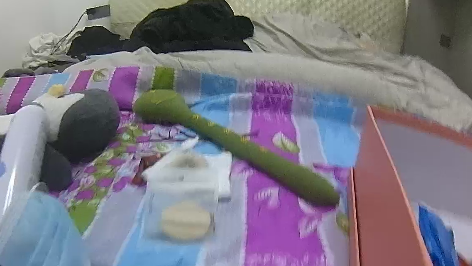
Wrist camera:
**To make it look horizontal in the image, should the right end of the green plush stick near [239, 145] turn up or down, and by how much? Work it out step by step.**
Ends: right [335, 205]; left [139, 93]
Result: Turn it 30 degrees up

